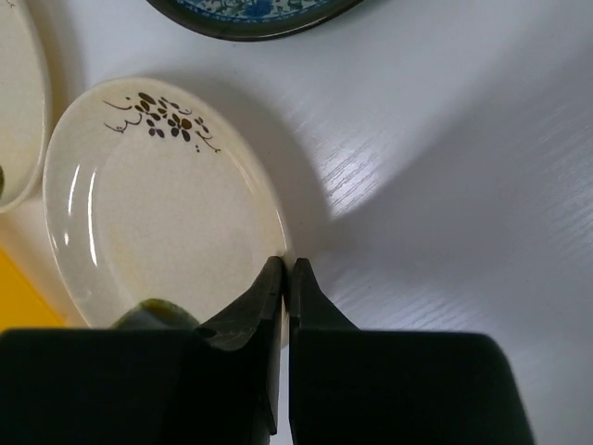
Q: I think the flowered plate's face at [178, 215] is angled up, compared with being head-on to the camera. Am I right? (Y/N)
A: N
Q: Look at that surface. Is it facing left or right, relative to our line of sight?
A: left
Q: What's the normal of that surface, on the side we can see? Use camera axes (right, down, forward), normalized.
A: x=-0.39, y=0.28, z=-0.88
